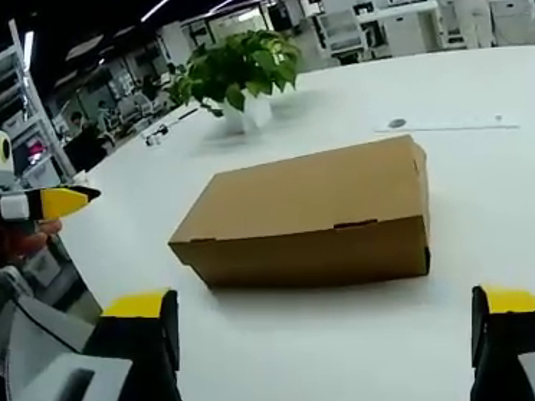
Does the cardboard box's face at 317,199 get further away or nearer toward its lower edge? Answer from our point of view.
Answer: nearer
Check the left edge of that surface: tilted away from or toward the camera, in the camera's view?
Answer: away from the camera
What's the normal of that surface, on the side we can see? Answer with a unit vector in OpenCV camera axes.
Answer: (-0.40, -0.76, -0.51)
